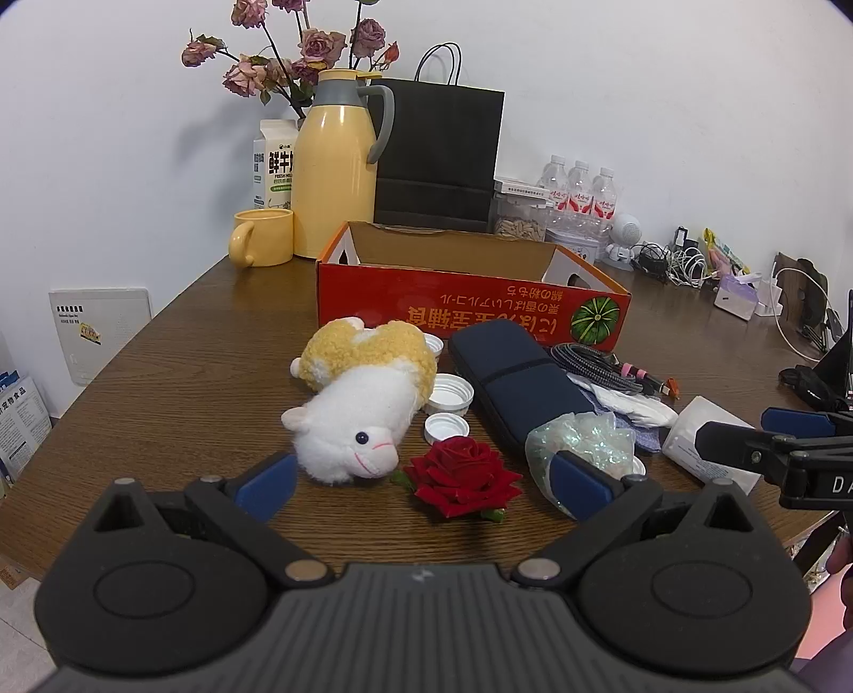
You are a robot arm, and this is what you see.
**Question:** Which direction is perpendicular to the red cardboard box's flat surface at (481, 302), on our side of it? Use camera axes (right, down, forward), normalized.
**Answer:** x=0.06, y=0.51, z=-0.86

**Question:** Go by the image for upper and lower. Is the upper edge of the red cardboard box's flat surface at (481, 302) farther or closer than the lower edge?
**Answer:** closer

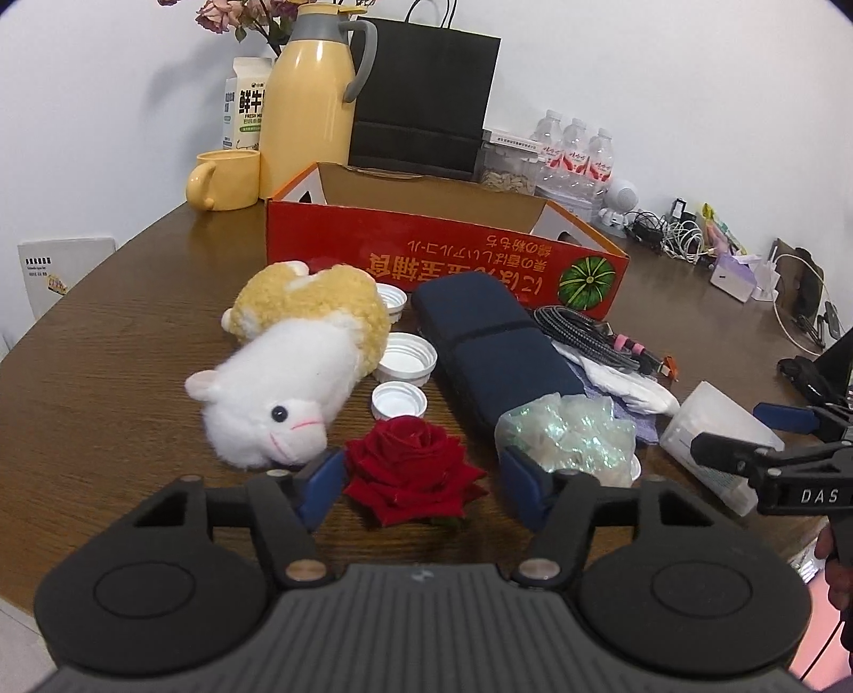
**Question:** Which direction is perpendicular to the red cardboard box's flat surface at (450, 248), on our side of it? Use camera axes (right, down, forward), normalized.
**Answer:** x=0.08, y=0.60, z=-0.80

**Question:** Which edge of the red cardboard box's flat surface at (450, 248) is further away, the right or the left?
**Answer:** the right edge

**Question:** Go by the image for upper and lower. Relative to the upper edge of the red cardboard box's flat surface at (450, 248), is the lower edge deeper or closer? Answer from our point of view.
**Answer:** deeper

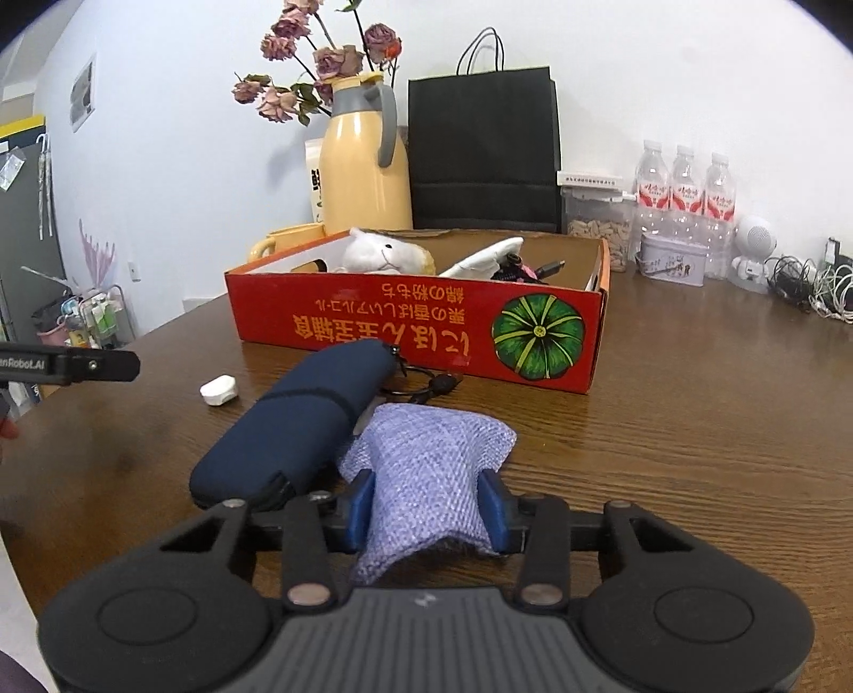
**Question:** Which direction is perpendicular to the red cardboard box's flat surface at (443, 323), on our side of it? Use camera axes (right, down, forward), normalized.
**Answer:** x=-0.40, y=0.44, z=-0.80

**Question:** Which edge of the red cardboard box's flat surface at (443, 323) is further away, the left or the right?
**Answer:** the left edge

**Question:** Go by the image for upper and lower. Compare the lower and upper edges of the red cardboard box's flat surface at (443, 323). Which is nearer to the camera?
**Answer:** the upper edge

